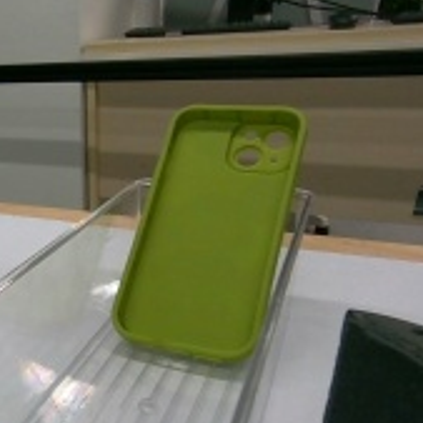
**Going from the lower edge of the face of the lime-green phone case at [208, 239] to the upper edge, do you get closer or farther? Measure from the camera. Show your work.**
Normal (right, down, forward): x=-0.05, y=-0.52, z=-0.85
Result: farther

